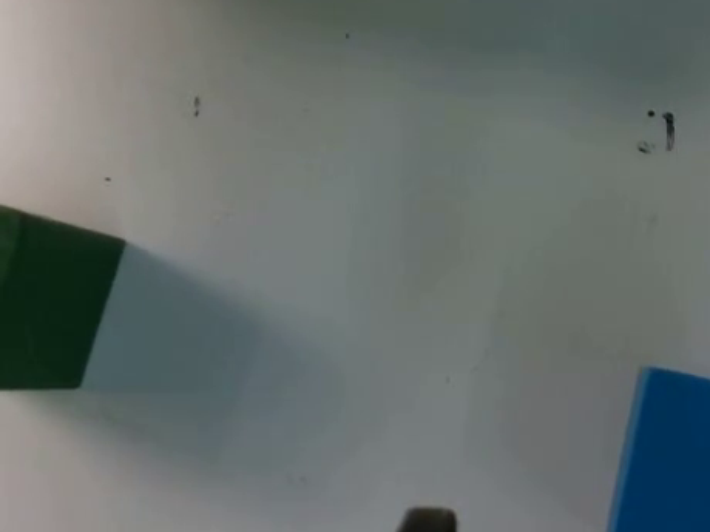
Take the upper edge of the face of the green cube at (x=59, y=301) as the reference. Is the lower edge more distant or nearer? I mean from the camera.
More distant

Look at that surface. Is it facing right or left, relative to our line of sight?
Right

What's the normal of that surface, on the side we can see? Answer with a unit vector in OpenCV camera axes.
(0.91, 0.27, -0.30)

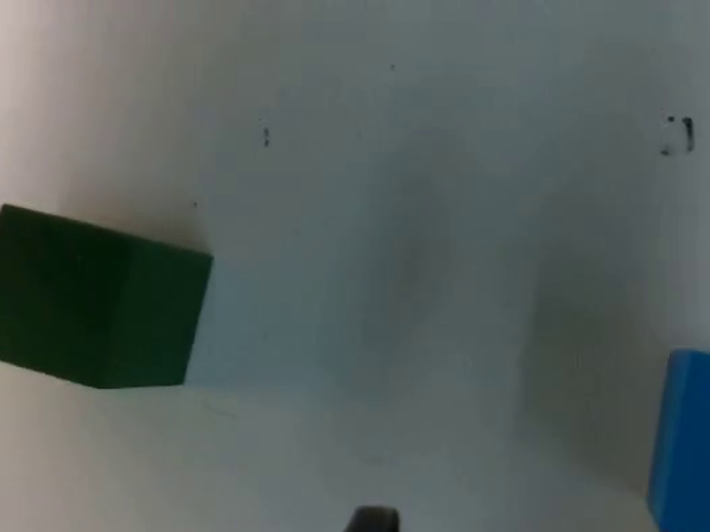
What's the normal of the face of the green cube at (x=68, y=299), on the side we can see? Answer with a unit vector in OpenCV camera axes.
(-0.26, -0.10, -0.96)

